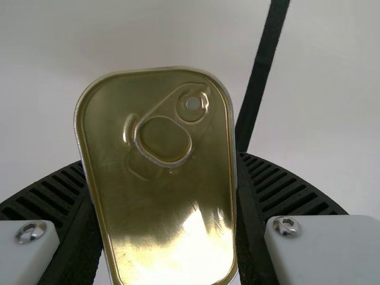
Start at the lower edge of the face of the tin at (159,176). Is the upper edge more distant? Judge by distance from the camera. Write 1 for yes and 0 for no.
0
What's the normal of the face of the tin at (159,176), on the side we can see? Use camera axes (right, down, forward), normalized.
(0.12, 0.13, -0.98)
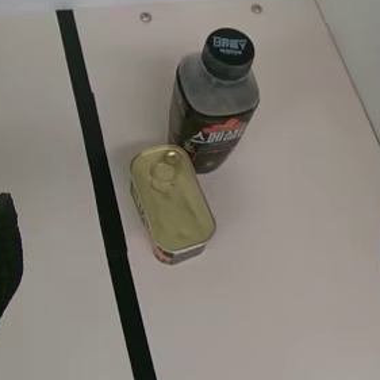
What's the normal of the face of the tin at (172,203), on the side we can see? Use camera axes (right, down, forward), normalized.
(0.08, -0.39, -0.92)
